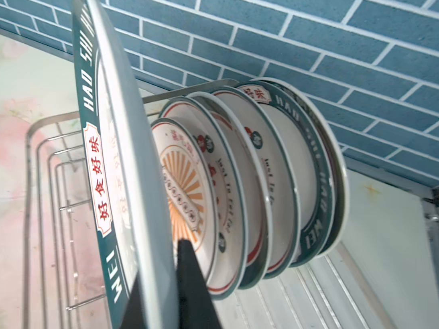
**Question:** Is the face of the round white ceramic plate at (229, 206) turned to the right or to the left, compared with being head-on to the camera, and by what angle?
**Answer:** 42° to the left

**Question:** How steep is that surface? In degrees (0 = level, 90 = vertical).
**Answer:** 64°

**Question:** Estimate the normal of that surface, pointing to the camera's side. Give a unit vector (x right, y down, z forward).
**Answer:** (-0.69, 0.06, -0.72)

